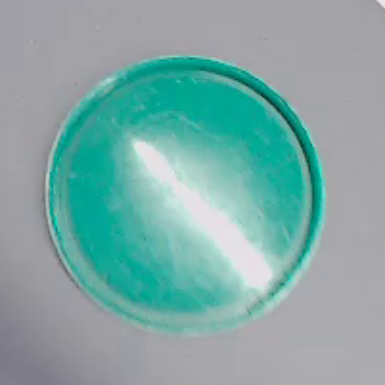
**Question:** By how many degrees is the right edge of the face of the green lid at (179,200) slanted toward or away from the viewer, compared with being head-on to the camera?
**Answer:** away by 4°

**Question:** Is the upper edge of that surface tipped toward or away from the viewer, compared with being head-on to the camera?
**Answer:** away

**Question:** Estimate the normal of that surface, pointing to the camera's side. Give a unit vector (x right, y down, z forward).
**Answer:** (0.10, -0.19, -0.98)

